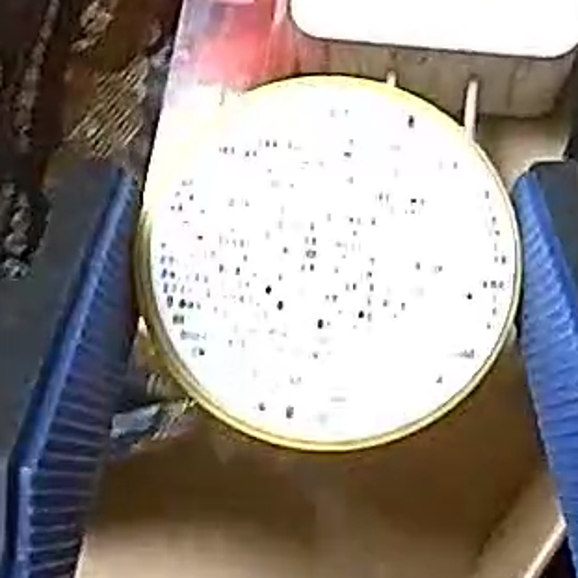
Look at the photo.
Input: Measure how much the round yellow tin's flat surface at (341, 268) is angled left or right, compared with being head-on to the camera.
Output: right by 4 deg
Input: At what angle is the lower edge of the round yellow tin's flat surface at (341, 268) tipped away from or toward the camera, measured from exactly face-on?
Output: toward the camera by 16 deg
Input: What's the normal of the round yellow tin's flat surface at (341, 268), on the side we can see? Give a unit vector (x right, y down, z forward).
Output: (0.02, -0.26, -0.96)
